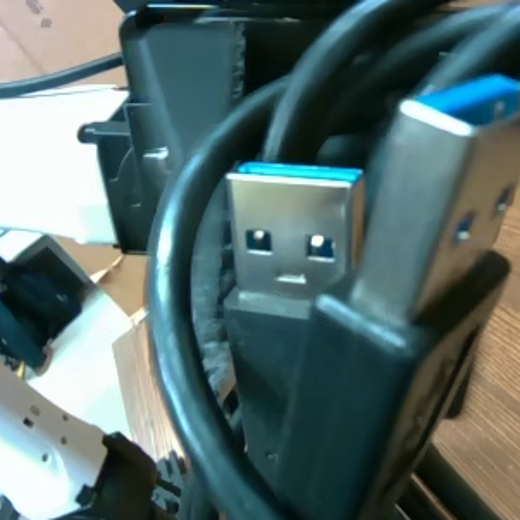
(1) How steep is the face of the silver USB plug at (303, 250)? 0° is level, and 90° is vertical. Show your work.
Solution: Normal (right, down, forward): x=-0.30, y=0.40, z=-0.87
Up: x=-0.54, y=-0.73, z=-0.42
Result: 76 degrees
